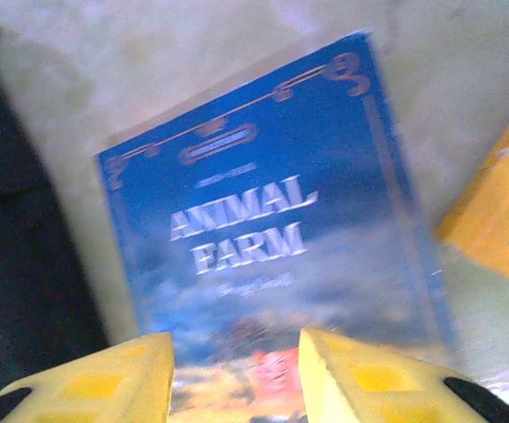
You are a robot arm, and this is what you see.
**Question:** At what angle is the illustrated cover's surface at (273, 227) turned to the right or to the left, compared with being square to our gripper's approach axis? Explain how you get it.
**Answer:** Normal (right, down, forward): [-0.35, 0.10, -0.93]
Fingers: [-0.07, -0.42, 0.91]
Result: 25° left

